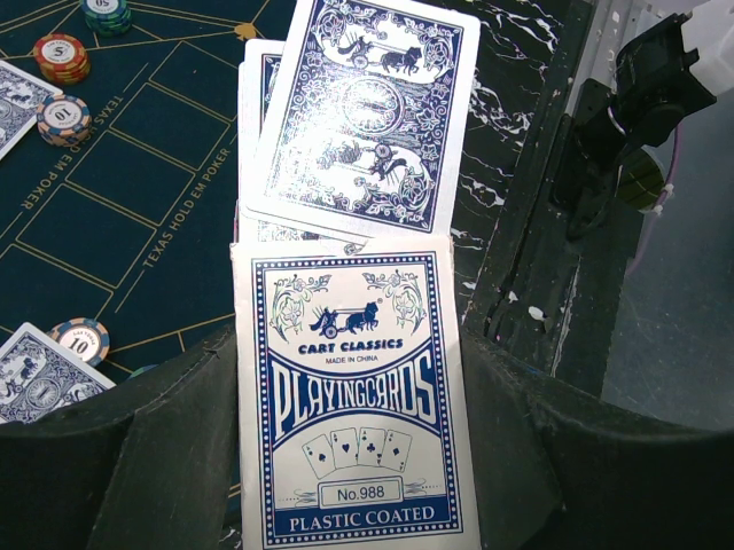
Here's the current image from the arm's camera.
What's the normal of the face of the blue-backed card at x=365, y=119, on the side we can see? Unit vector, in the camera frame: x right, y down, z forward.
x=0.14, y=-0.20, z=-0.97

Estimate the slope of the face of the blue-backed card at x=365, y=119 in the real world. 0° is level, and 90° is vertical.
9 degrees

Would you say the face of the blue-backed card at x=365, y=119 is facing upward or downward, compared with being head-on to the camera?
Up

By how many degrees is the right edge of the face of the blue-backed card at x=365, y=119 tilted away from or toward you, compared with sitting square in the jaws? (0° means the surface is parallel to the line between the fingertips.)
7 degrees away

